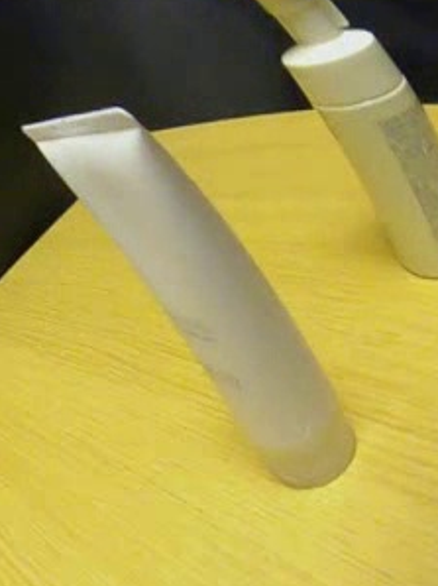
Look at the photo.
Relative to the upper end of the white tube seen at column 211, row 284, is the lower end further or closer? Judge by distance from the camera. Further.
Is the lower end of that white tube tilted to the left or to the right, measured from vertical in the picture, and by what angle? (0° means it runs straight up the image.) To the right by 35°.
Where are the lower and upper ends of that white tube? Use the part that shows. column 327, row 481 and column 63, row 104
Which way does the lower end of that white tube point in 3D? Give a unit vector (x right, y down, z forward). [0.44, 0.75, 0.50]
